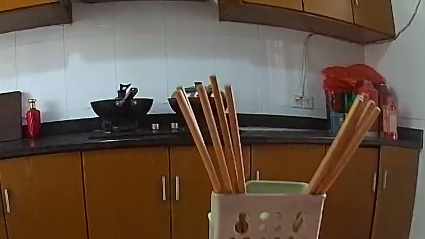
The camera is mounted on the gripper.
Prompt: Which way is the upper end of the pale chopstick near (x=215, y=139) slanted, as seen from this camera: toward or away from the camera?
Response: toward

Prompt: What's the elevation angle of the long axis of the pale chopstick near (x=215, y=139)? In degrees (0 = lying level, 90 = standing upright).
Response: 59 degrees

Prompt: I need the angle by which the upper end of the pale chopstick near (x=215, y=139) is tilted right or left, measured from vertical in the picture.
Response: 15 degrees left

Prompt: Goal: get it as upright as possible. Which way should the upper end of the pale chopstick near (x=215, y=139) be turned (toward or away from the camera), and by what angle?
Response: turn it 28 degrees away from the camera

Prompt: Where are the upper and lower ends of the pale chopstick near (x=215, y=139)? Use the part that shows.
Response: (x=200, y=85) and (x=230, y=193)

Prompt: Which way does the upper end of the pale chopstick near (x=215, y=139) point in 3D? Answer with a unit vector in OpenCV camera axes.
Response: x=-0.23, y=-0.86, z=-0.46

